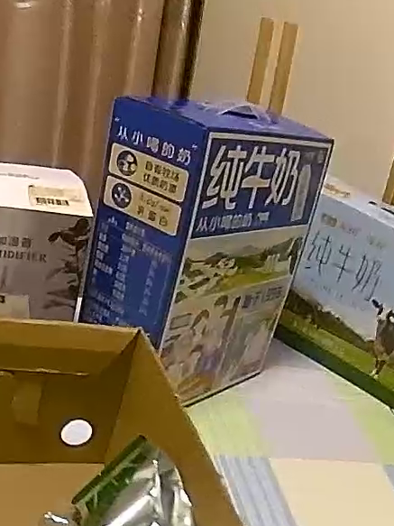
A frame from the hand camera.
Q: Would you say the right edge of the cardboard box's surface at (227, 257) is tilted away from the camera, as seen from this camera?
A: Yes
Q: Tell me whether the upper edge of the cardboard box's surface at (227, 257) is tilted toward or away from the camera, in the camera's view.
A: Toward
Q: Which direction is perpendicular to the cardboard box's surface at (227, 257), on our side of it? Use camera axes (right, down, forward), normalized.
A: (0.77, 0.40, -0.51)
